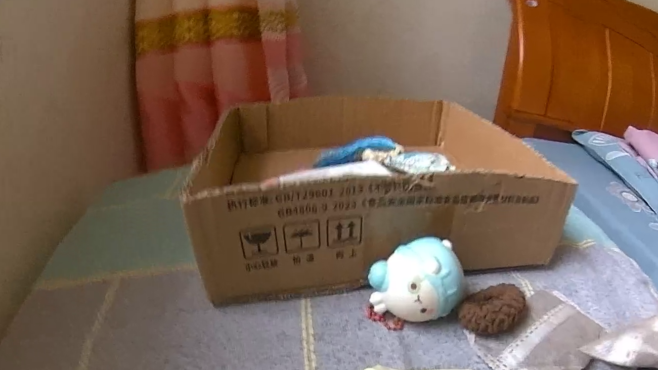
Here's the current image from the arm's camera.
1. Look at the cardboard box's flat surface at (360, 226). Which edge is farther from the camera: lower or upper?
Lower
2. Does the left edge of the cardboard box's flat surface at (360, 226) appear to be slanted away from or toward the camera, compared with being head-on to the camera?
Toward
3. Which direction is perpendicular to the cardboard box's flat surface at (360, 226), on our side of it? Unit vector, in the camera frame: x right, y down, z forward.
x=0.15, y=0.42, z=-0.90
